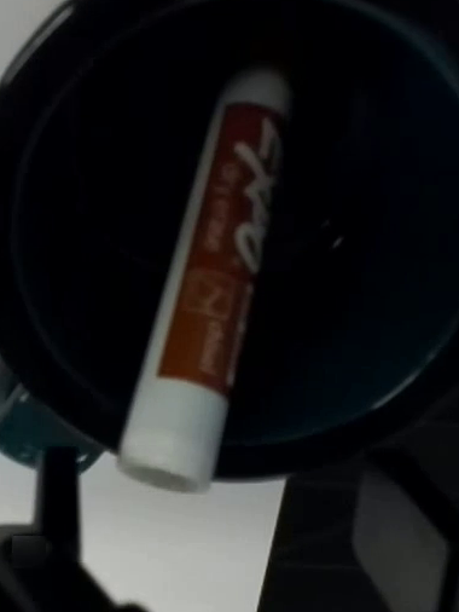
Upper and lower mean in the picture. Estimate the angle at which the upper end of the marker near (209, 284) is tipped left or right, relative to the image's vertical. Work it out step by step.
Ends: upper (266, 66); lower (157, 486)
Result: 15 deg right
